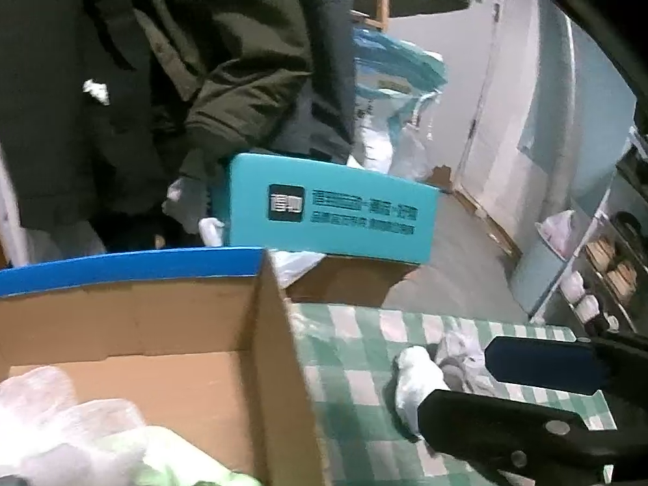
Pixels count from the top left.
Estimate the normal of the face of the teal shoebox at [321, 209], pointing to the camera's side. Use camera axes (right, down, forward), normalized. (0.43, 0.28, -0.86)
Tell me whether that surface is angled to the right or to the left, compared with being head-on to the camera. To the right
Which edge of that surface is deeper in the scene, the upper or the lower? The lower edge
